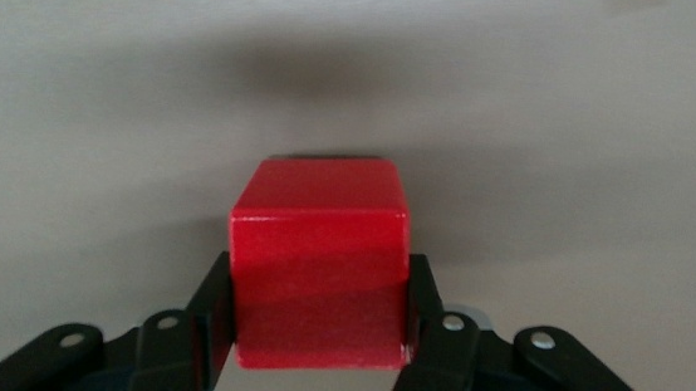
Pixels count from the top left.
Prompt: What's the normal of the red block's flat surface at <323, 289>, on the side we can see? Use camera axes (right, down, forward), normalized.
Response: [0.00, 0.32, -0.95]

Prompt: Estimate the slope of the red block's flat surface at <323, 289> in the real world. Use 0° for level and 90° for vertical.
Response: 4°

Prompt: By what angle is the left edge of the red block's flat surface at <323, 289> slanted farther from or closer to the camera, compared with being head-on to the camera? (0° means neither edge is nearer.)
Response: 3° farther

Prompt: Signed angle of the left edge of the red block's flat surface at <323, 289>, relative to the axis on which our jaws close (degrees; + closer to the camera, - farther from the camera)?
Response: 0

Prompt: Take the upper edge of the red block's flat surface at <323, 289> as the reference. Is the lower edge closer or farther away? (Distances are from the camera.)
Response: farther away

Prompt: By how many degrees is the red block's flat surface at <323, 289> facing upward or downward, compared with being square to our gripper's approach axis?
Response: 2° down

